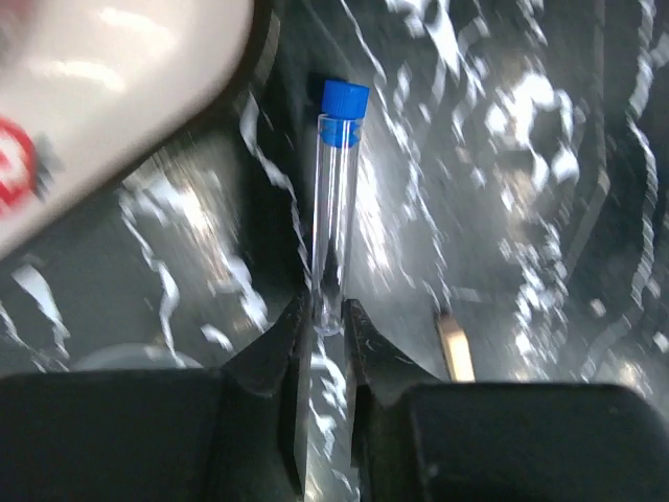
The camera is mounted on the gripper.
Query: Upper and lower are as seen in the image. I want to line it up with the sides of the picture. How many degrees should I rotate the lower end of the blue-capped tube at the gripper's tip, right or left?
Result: Turn it 4° right.
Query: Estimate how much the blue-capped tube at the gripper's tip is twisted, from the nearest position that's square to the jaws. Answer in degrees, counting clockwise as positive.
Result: 3
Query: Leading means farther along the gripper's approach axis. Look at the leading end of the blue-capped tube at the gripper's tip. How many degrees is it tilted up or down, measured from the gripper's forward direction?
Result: 71° up.
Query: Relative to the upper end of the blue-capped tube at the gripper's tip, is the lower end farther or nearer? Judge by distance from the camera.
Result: Farther.
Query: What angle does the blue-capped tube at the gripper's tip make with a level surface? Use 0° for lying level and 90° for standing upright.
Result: 6°.
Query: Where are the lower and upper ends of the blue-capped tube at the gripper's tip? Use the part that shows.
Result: [325, 333] and [343, 82]
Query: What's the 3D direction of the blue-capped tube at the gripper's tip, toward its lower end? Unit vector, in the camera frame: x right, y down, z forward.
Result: [-0.06, 0.87, 0.50]
